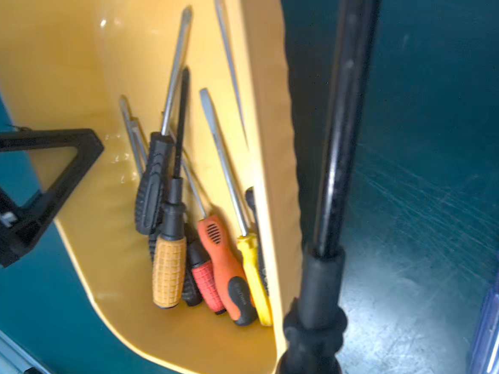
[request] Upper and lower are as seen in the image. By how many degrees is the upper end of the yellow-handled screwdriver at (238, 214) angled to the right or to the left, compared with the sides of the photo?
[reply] 15 deg left.
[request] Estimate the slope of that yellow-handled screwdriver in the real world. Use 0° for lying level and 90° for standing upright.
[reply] 2 deg.
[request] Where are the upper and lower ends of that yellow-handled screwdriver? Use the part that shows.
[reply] (205, 88) and (268, 326)
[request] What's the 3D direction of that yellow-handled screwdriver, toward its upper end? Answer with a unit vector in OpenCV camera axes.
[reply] x=-0.26, y=-0.96, z=0.07
